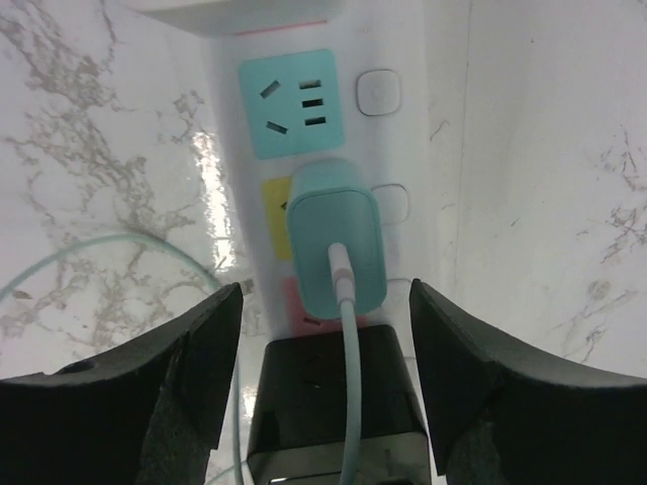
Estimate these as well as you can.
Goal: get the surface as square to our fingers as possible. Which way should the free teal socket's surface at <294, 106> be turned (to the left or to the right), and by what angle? Turn it left by 4 deg
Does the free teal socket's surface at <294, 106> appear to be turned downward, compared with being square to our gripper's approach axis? No
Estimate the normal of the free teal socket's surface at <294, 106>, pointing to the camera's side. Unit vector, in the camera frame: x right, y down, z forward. [0.04, 0.37, -0.93]
